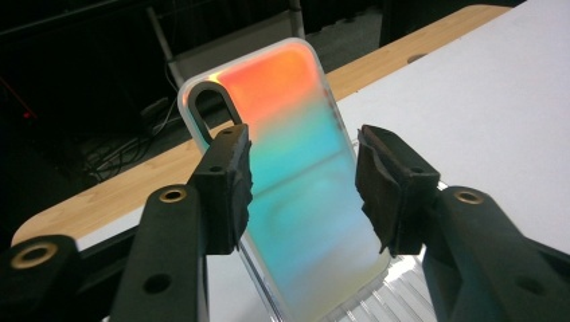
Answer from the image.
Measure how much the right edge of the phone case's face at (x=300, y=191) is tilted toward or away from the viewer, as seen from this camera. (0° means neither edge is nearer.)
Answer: Away from the viewer by 23°.
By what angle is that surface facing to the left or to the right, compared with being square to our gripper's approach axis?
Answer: To the right by 20°.
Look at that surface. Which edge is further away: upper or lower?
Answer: The lower edge.
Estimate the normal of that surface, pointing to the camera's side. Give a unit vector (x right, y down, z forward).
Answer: [0.34, 0.12, -0.93]
